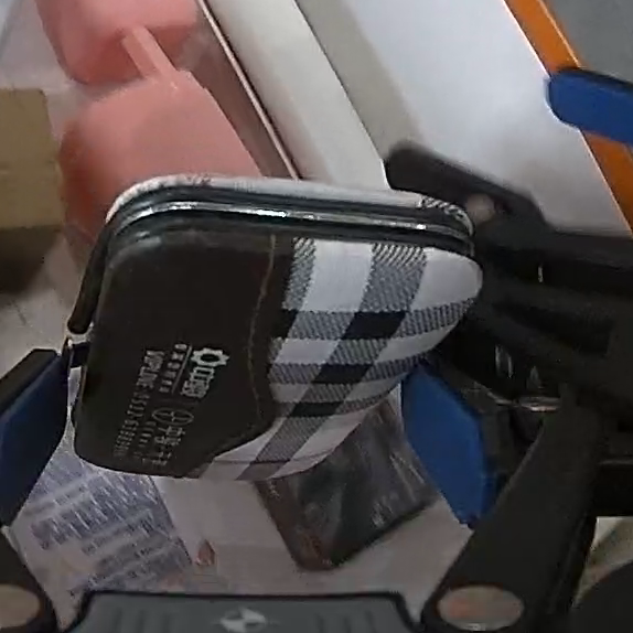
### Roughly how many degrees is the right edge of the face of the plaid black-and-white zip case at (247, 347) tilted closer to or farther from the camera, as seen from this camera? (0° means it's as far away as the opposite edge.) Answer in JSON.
{"direction": "farther", "degrees": 3}

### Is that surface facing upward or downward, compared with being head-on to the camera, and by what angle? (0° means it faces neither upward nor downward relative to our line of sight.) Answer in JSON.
{"direction": "down", "degrees": 49}

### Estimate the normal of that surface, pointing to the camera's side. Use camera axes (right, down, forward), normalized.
(0.10, 0.73, -0.68)

